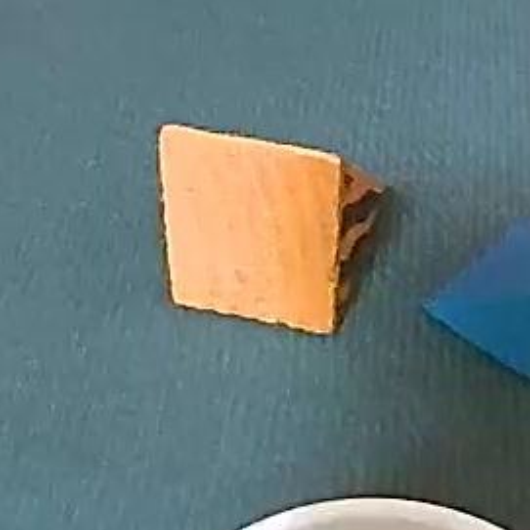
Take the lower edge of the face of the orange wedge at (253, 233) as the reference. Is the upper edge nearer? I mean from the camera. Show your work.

Normal (right, down, forward): x=-0.28, y=0.68, z=-0.68
Result: yes

